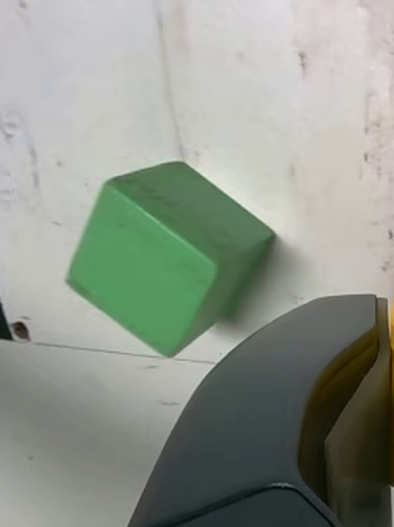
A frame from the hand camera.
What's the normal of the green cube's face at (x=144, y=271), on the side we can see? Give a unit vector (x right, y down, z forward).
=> (-0.43, 0.28, -0.86)
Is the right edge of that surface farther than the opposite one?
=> No.
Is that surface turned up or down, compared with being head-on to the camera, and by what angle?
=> Down by 20°.
